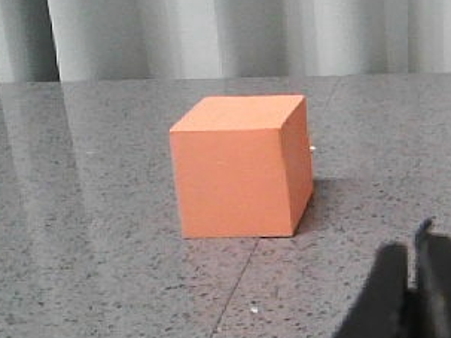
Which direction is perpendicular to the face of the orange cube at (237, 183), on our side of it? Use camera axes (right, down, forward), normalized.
(-0.26, 0.37, -0.89)
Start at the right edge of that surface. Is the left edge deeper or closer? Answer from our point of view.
Deeper.
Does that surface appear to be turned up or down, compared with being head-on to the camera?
Down.
